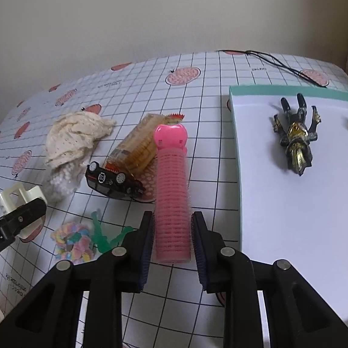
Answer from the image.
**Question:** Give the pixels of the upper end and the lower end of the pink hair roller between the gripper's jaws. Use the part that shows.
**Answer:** (x=171, y=123) and (x=173, y=263)

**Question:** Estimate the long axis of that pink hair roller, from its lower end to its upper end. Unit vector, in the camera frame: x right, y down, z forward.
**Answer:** (-0.01, -0.88, 0.47)

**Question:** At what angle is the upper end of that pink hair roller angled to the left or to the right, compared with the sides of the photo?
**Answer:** 1° left.

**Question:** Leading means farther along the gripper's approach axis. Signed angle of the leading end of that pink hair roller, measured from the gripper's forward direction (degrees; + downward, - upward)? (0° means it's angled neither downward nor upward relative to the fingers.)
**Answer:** -45

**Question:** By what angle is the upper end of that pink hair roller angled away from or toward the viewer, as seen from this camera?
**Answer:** 25° away.

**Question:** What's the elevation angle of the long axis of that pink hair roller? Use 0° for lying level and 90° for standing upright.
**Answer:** 5°.

